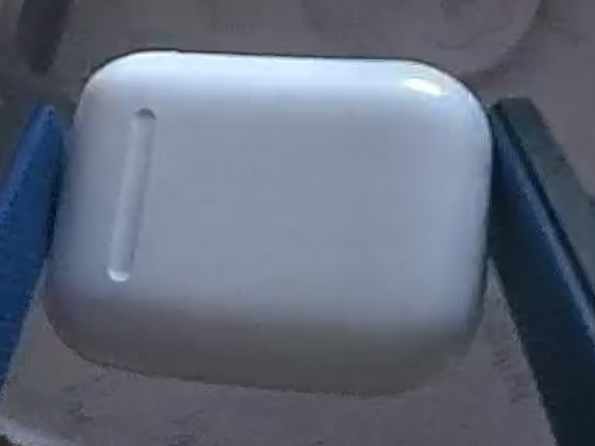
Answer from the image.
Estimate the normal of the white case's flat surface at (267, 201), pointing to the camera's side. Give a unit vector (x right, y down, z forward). x=-0.16, y=-0.13, z=-0.98
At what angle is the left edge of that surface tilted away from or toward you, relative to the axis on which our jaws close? Away by 11°
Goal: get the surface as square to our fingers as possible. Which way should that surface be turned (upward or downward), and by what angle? Turn it down by 43°
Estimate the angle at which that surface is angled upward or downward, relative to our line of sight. Up by 9°
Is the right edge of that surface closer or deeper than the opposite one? Closer
